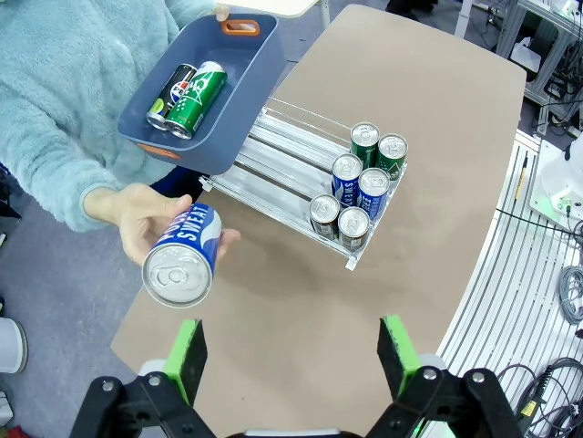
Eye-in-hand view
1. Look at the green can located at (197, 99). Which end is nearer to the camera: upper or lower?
lower
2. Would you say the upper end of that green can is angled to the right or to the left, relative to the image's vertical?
right
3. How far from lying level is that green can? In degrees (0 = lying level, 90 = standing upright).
3°
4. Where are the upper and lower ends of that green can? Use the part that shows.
(218, 64) and (176, 135)
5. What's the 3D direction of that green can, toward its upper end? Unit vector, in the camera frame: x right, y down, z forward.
x=0.37, y=-0.91, z=0.19
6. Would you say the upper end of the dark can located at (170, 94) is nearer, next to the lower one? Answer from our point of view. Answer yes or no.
no
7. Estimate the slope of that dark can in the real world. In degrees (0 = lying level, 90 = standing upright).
2°
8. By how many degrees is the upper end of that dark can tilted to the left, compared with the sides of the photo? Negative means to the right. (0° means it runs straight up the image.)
-33
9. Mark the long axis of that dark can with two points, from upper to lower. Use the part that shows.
(190, 64) and (151, 125)
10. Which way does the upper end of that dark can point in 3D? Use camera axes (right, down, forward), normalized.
x=0.40, y=-0.89, z=0.19
